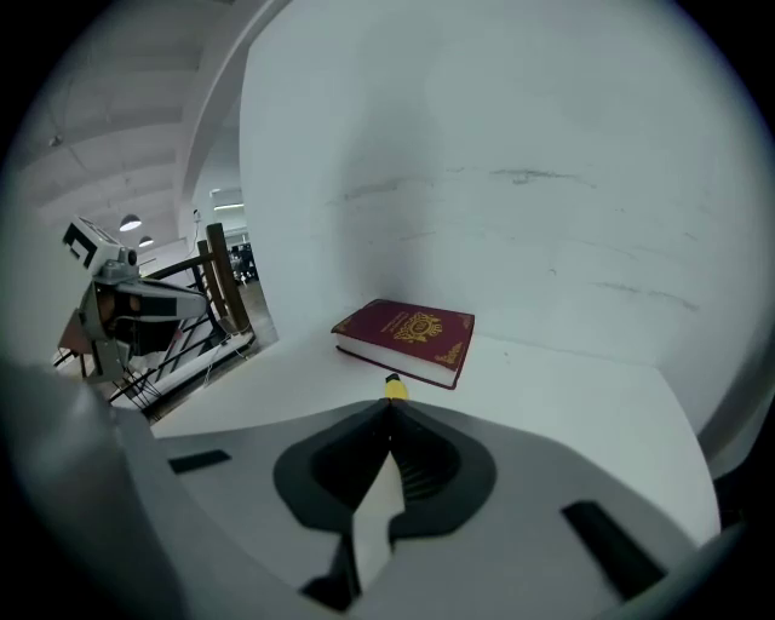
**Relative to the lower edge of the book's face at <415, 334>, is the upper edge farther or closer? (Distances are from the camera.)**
Farther.

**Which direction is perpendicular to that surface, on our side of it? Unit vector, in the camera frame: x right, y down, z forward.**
(-0.09, -0.89, -0.44)

